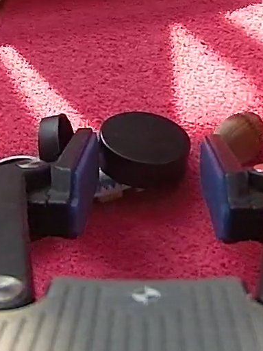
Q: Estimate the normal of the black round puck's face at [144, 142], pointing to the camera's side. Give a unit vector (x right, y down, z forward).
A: [0.22, -0.74, -0.63]
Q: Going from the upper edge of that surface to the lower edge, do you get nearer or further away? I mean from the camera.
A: Nearer.
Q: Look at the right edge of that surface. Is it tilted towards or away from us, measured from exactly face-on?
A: Away.
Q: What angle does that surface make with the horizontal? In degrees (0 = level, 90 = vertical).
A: 27°.
